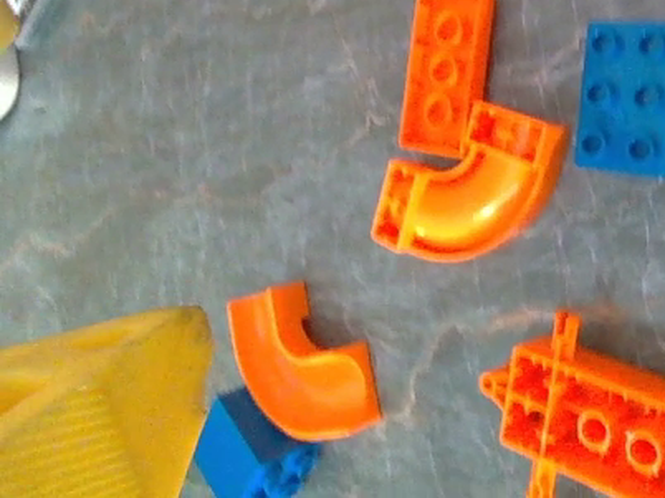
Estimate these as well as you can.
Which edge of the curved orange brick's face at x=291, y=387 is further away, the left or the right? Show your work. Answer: Normal (right, down, forward): (-0.56, -0.06, -0.83)
Result: The left edge.
